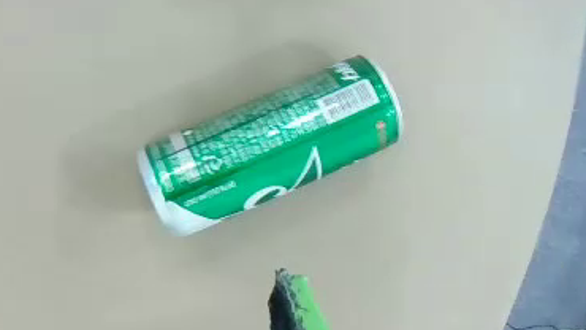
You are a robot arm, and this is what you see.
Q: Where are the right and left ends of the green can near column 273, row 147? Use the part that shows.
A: column 393, row 90 and column 152, row 202
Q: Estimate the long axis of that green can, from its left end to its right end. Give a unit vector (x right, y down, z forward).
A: x=0.88, y=-0.41, z=0.23
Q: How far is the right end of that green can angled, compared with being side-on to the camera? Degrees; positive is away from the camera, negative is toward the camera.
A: 13
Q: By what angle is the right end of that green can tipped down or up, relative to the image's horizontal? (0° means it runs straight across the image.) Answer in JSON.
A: {"direction": "up", "degrees": 25}
